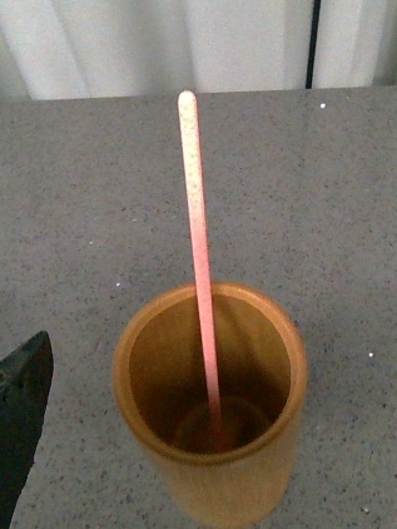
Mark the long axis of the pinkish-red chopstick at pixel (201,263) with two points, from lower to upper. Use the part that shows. (217,441) and (186,90)
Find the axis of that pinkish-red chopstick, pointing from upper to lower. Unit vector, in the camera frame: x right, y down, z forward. (0.08, 0.90, 0.43)
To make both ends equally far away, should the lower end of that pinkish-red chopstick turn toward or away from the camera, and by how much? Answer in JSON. {"turn": "toward", "degrees": 29}
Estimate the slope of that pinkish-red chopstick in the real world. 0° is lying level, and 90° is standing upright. 62 degrees.
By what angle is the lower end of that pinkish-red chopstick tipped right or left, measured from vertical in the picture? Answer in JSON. {"direction": "right", "degrees": 5}
